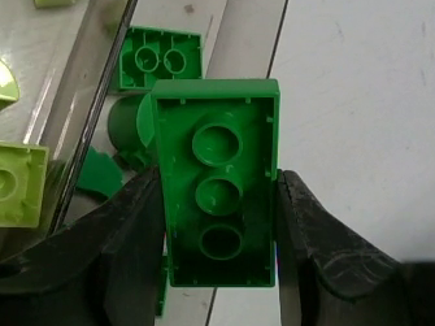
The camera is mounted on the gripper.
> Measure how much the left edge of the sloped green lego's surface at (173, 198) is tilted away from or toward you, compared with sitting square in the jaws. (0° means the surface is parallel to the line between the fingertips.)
toward by 3°
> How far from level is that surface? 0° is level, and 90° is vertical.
43°
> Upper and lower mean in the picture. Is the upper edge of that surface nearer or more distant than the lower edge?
nearer
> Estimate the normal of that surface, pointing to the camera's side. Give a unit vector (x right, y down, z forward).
[0.00, 0.47, -0.88]
